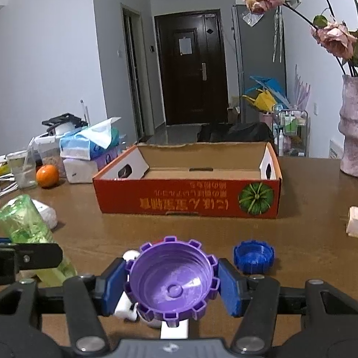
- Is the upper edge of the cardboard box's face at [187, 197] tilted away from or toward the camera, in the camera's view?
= Toward
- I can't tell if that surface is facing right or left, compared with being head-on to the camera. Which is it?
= Left
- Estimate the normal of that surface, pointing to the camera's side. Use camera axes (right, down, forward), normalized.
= (-0.21, 0.42, -0.88)
